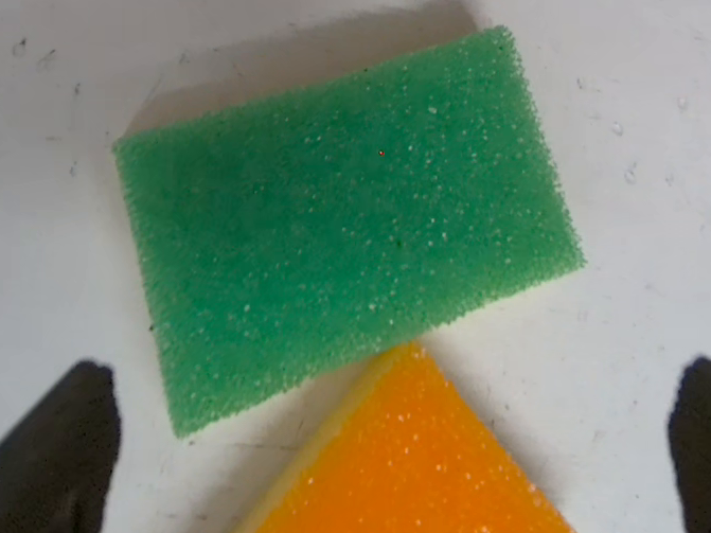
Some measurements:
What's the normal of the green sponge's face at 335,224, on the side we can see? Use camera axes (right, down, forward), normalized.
(0.23, 0.10, -0.97)
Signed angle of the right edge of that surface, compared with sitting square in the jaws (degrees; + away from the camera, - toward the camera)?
15
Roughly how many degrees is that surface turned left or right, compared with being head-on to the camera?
right by 11 deg
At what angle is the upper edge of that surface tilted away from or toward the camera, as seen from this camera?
toward by 3 deg
